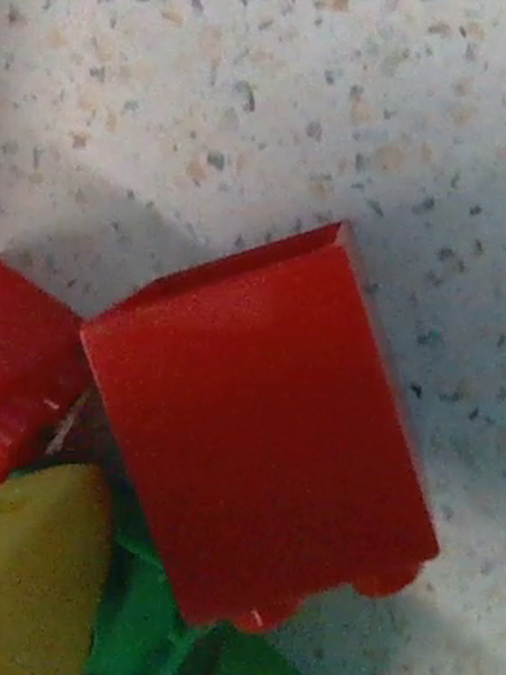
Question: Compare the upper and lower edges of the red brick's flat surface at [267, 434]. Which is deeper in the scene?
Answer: the lower edge

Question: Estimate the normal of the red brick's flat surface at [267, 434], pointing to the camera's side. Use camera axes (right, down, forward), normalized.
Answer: [-0.10, 0.24, -0.97]

